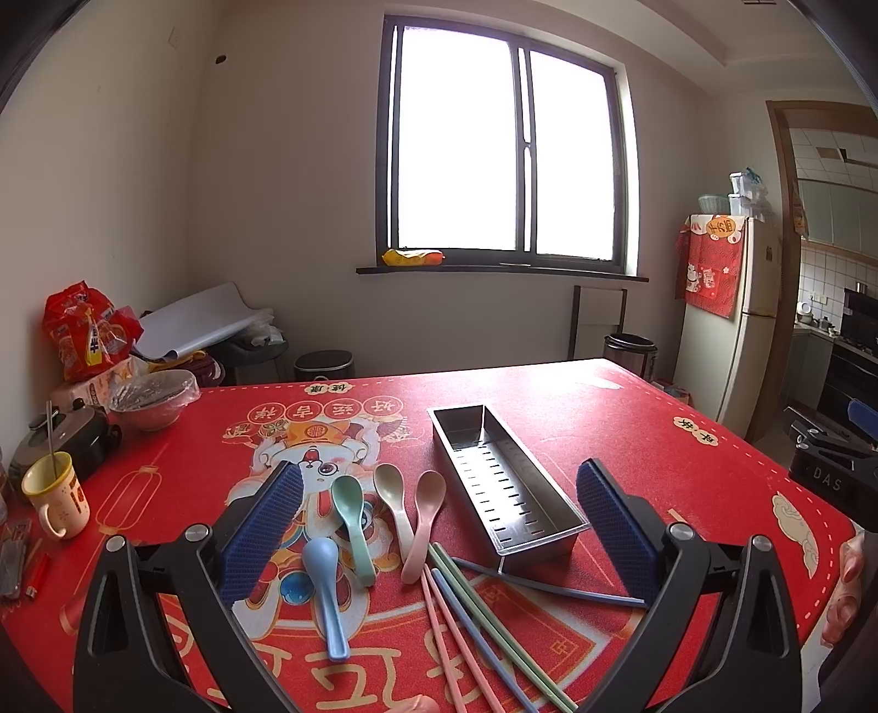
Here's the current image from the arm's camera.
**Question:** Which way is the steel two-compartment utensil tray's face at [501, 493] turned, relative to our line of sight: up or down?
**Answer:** Up.

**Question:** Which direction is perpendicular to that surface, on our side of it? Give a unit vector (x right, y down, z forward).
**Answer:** [0.00, -0.95, -0.31]

